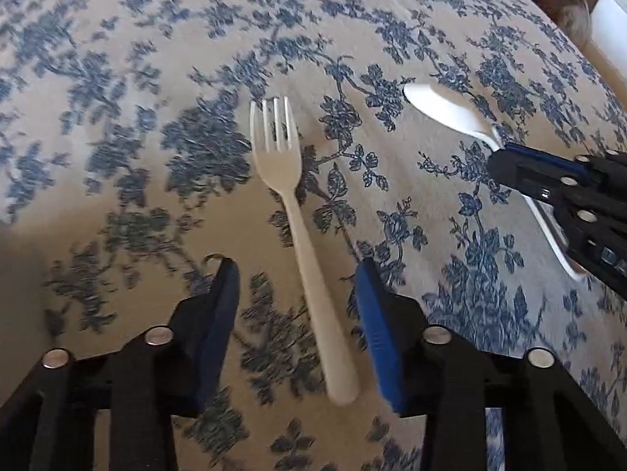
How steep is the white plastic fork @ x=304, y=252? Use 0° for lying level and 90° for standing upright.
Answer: 0 degrees
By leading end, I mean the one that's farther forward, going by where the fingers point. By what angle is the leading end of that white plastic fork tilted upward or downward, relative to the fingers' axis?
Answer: 46 degrees upward
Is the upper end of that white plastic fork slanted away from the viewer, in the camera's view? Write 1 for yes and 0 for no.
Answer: 1
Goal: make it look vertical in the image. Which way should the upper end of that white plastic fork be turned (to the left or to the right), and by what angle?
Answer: turn it 16 degrees to the right
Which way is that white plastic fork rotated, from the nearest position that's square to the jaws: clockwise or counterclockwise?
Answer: counterclockwise
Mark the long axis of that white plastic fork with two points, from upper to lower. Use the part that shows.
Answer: x=262, y=98 and x=348, y=404
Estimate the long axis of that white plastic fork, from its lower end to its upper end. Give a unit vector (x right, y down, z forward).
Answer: [-0.27, -0.91, 0.32]
